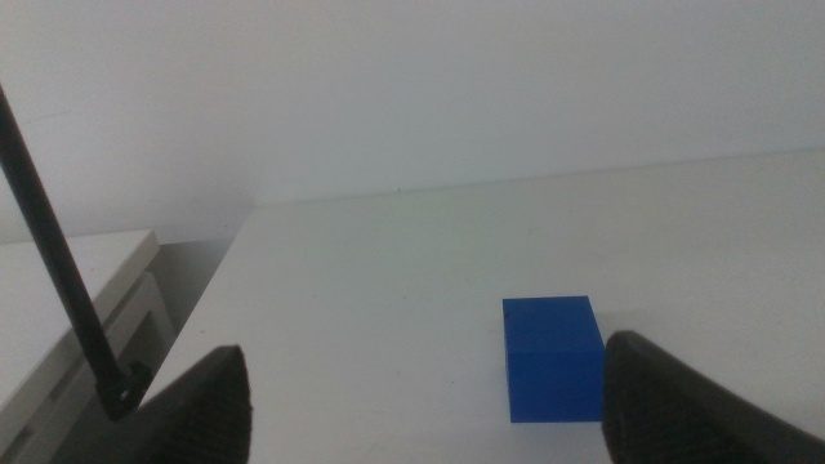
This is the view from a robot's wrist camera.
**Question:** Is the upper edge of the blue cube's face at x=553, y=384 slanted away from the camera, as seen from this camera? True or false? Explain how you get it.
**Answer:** Normal (right, down, forward): (-0.11, 0.53, -0.84)
Result: false

